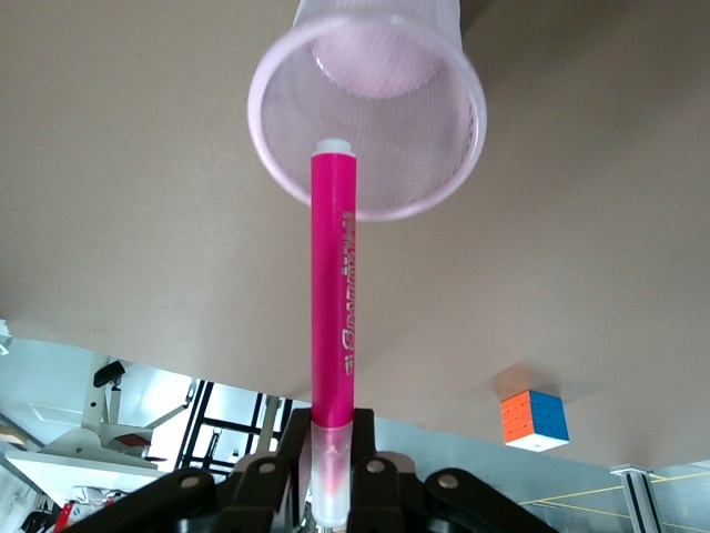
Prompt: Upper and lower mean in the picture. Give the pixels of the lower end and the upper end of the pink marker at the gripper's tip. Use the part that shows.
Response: (331, 526) and (333, 139)

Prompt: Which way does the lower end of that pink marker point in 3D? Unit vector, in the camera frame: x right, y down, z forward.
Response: [-0.01, 1.00, 0.09]

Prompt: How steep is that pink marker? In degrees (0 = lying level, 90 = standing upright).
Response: 48 deg

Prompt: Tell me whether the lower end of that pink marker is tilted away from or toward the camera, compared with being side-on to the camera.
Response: Away

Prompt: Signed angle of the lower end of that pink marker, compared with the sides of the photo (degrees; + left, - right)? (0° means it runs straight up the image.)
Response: 0

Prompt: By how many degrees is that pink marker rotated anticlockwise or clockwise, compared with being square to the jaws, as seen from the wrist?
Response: Clockwise by 2 deg

